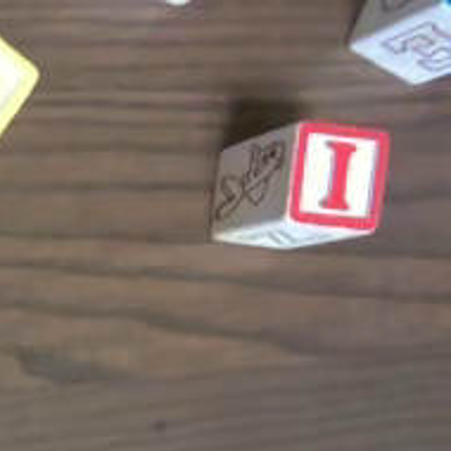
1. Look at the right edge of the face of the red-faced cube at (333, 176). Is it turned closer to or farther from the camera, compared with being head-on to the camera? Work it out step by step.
Normal (right, down, forward): [0.65, -0.12, -0.75]
Result: Farther
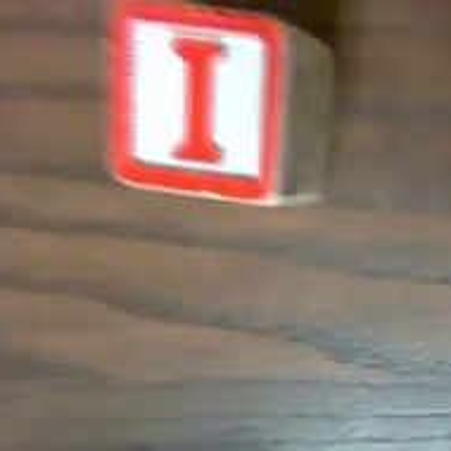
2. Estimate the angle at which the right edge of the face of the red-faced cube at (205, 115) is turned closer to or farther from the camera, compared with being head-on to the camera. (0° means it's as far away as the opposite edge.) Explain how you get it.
Normal (right, down, forward): [-0.38, 0.07, -0.92]
Result: 23° closer
